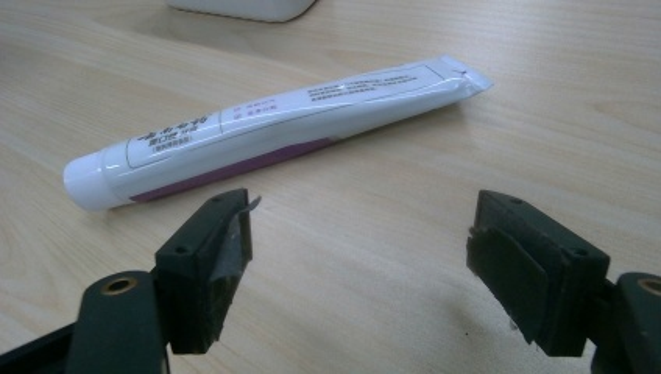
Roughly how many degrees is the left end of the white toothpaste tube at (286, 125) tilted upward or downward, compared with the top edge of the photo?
downward by 17 degrees
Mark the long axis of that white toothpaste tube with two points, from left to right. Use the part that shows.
(67, 191) and (488, 65)
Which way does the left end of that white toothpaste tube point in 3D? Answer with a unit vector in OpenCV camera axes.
[-0.96, 0.29, -0.04]
